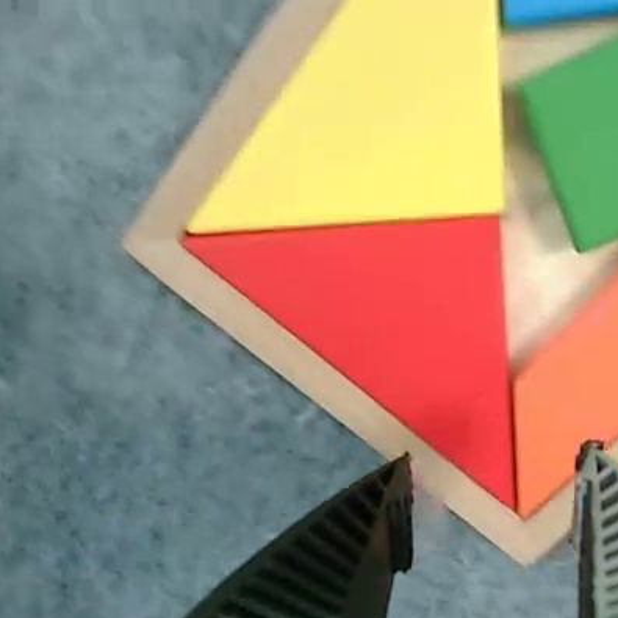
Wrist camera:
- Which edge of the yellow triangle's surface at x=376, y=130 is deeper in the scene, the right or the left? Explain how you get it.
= Normal (right, down, forward): x=-0.32, y=0.22, z=-0.92
Result: Left.
